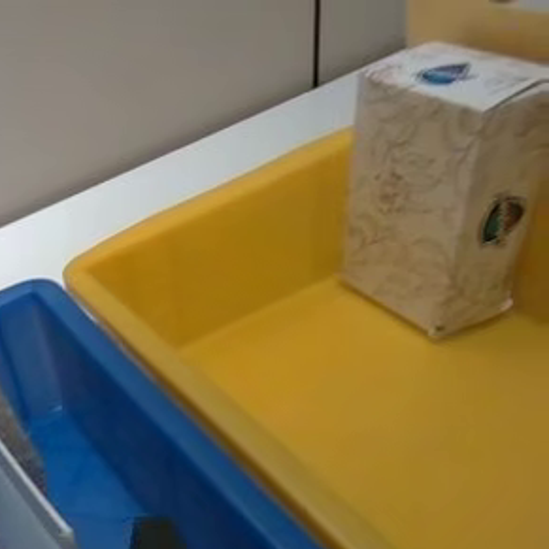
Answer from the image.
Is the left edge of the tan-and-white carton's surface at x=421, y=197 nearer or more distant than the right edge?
more distant
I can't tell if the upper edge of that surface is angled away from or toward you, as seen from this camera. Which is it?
toward
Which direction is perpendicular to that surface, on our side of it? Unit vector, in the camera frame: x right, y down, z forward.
(-0.77, 0.38, -0.51)
